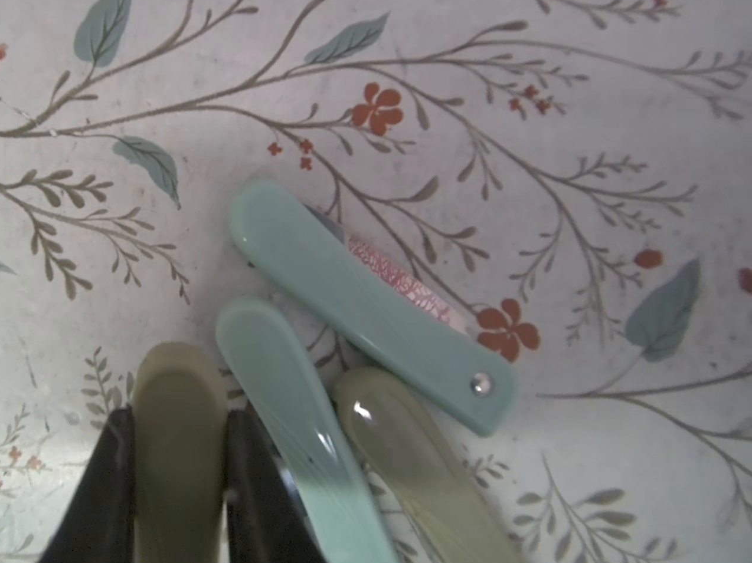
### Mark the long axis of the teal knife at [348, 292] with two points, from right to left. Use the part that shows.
[503, 420] and [234, 198]

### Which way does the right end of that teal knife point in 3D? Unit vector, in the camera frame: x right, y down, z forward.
(0.69, 0.58, 0.44)

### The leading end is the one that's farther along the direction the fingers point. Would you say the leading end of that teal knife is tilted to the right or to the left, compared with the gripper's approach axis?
left

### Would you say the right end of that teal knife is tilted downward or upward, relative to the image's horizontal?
down

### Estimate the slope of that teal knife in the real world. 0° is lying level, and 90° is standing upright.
2 degrees

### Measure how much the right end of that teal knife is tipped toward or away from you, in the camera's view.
27 degrees away

